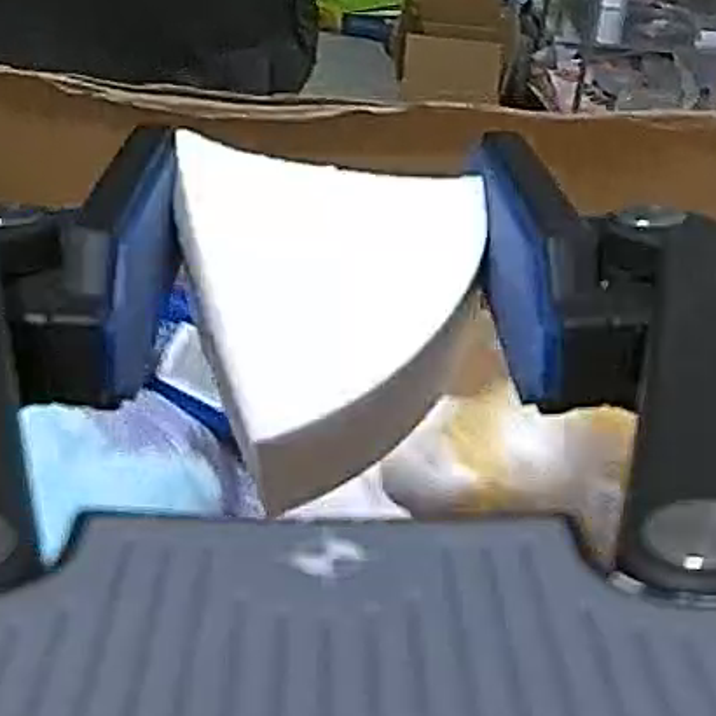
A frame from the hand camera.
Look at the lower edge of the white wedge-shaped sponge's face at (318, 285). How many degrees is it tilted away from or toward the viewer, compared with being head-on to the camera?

Toward by 30°.

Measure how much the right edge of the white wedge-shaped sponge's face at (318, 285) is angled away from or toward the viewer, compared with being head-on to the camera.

Away by 3°.

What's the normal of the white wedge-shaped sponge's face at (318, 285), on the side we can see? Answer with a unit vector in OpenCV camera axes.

x=0.06, y=-0.46, z=-0.89

